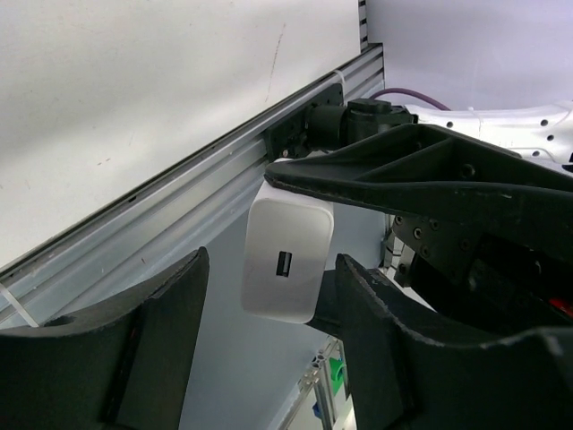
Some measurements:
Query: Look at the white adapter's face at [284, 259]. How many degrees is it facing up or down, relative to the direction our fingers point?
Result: up by 28°
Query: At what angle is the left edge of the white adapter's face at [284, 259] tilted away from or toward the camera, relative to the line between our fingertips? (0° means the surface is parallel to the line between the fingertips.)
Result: away by 5°
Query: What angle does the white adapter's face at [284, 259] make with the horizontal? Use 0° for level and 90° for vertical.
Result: 60°
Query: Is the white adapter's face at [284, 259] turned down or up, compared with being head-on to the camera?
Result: down
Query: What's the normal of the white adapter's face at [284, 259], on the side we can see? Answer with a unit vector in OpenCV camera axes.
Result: (-0.10, 0.38, -0.92)
